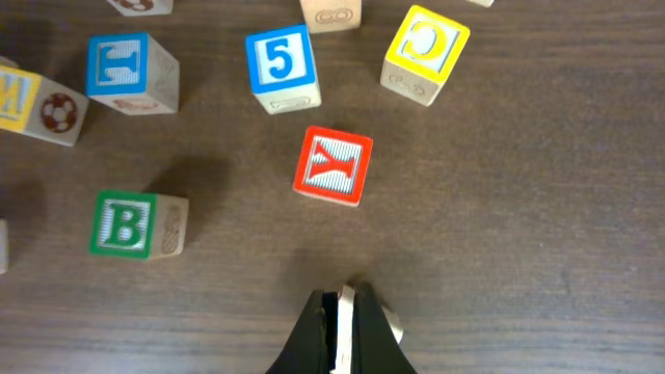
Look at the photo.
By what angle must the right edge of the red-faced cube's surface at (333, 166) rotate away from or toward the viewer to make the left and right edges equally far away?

Turn it away from the viewer by 4°.

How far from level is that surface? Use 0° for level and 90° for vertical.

1°.

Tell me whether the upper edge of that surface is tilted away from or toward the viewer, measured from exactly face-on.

Away from the viewer.

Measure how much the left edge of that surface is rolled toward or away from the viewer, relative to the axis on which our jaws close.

Away from the viewer by 4°.

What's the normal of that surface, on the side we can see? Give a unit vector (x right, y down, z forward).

x=-0.07, y=-0.09, z=-0.99

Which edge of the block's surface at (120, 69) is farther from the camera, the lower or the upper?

The upper edge.

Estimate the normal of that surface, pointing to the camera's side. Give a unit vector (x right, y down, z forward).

x=-0.05, y=-0.09, z=-0.99

